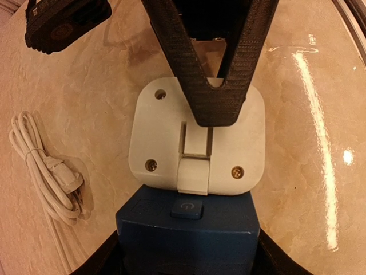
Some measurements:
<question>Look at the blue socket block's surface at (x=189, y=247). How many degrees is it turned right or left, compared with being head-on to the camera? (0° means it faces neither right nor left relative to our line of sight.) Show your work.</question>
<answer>Normal (right, down, forward): x=-0.15, y=0.12, z=-0.98
Result: 9 degrees left</answer>
